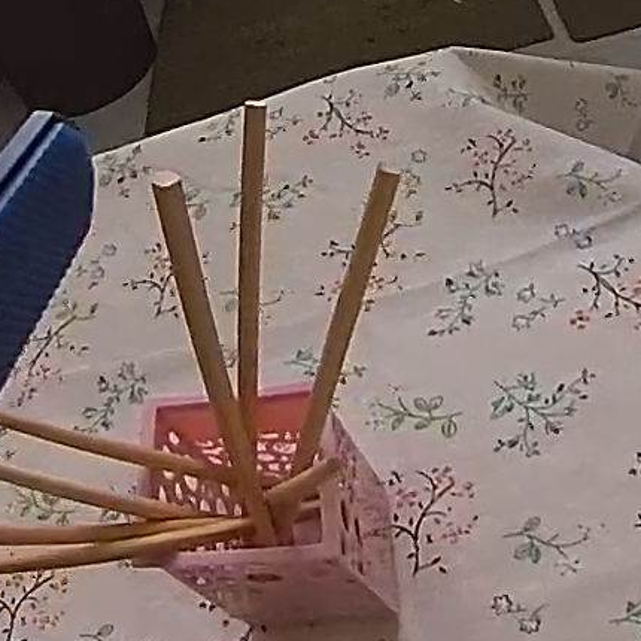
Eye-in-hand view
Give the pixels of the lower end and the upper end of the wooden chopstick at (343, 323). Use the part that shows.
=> (298, 476) and (390, 168)
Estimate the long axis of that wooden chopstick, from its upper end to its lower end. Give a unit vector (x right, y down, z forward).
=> x=-0.23, y=0.79, z=0.57
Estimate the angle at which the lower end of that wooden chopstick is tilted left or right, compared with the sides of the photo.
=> Left by 17°.
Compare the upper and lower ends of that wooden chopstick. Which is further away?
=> Lower.
